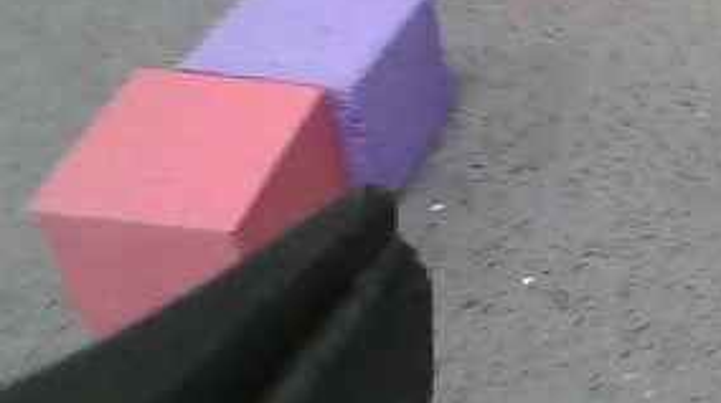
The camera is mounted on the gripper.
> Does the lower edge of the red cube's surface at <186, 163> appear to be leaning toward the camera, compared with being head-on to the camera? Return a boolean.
True
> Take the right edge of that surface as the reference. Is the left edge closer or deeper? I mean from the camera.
Deeper
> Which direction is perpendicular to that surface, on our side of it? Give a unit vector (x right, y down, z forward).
x=-0.20, y=-0.67, z=-0.71
